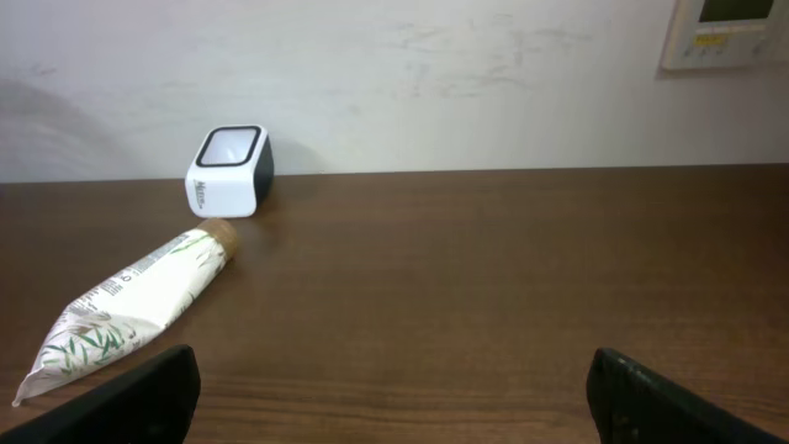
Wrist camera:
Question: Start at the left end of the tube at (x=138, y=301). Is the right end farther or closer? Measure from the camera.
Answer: farther

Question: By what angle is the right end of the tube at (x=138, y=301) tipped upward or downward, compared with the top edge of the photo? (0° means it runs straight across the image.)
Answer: up by 38°

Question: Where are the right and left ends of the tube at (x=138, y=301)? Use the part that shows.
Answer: (x=232, y=227) and (x=9, y=402)

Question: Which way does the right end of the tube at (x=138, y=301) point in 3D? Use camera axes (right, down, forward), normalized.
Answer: (0.34, -0.51, 0.80)

